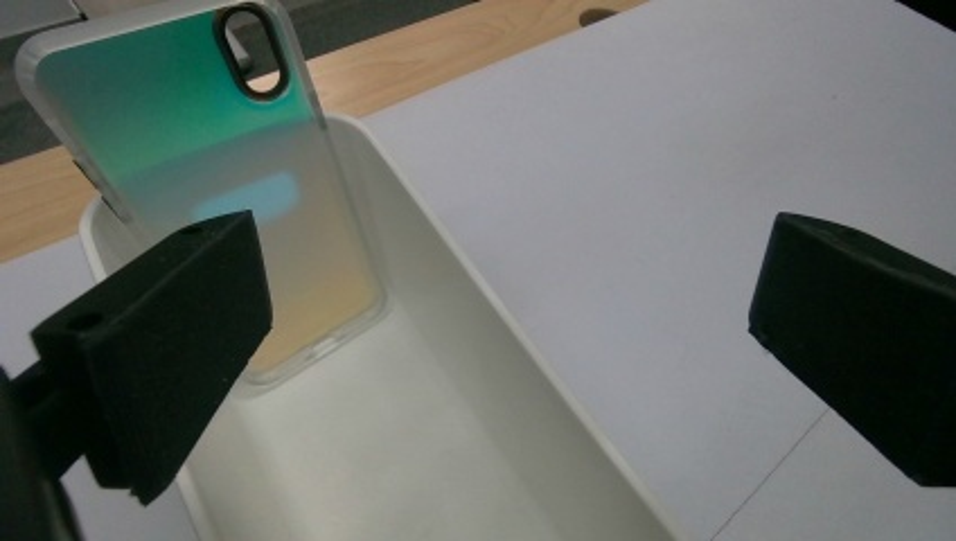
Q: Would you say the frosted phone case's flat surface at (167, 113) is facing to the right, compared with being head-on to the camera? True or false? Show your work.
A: Normal (right, down, forward): x=0.62, y=0.55, z=-0.56
Result: True
